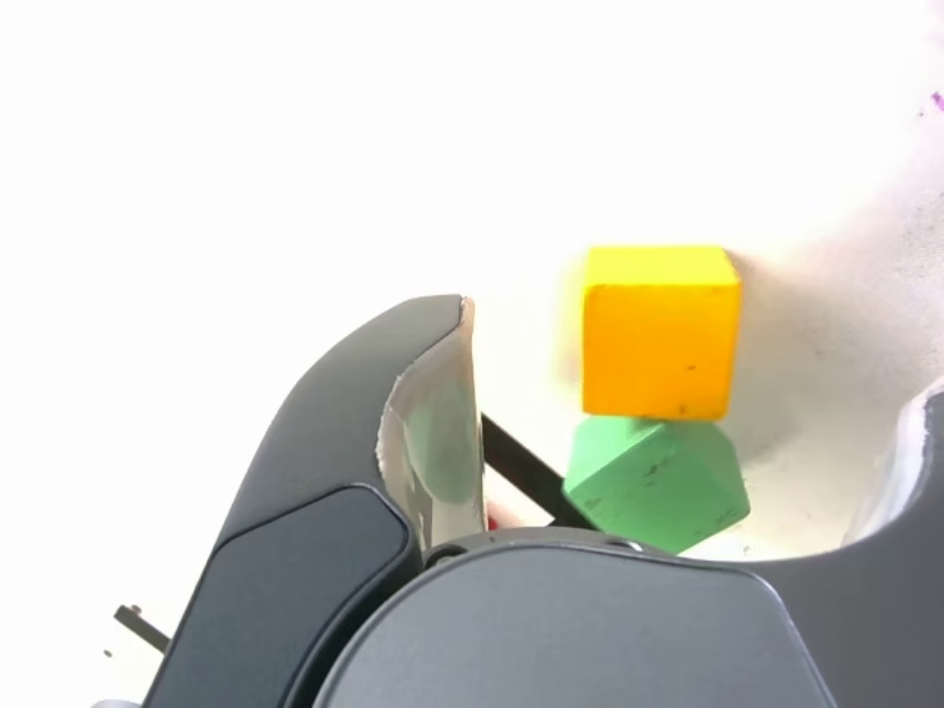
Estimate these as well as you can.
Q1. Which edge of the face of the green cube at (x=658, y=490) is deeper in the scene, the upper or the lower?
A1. lower

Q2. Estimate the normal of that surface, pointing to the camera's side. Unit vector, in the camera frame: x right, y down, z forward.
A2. [-0.26, 0.40, -0.88]

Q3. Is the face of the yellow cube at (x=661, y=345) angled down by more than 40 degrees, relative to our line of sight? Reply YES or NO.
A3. NO

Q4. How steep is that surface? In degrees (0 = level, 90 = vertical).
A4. 2 degrees

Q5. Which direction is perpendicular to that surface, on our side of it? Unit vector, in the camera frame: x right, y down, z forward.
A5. [-0.23, 0.41, -0.88]

